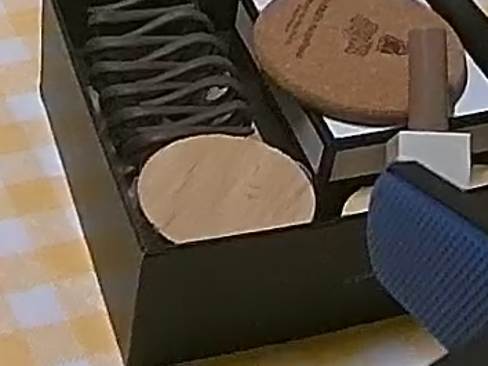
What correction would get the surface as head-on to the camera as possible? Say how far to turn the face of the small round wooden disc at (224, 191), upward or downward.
Turn it downward by 46 degrees
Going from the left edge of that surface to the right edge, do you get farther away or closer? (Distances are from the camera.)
Farther away
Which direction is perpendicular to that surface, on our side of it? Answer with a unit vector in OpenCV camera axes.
[0.15, -0.72, -0.68]
